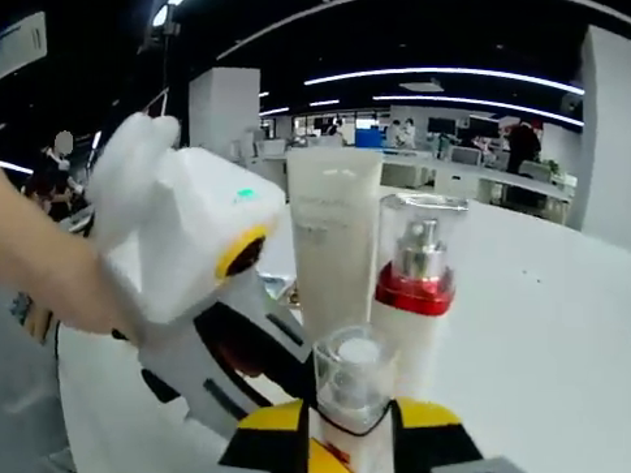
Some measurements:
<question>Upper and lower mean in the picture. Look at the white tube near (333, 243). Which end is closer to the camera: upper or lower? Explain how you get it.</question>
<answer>Ends: upper (332, 148); lower (335, 339)
Axis, lower to upper (right, down, forward): [-0.03, -0.96, -0.27]
Result: Upper</answer>
